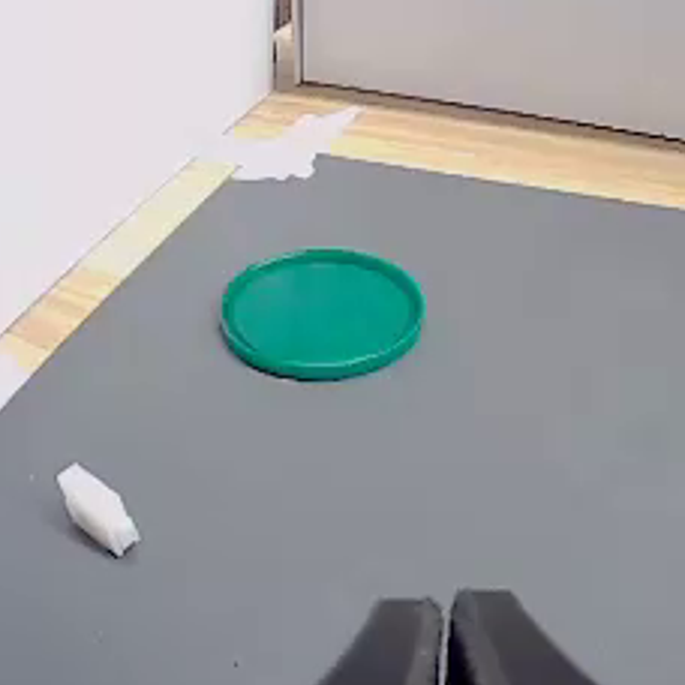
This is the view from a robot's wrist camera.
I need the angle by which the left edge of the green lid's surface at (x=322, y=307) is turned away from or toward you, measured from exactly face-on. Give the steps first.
Normal (right, down, forward): [-0.04, -0.77, -0.63]
Result: 5 degrees away
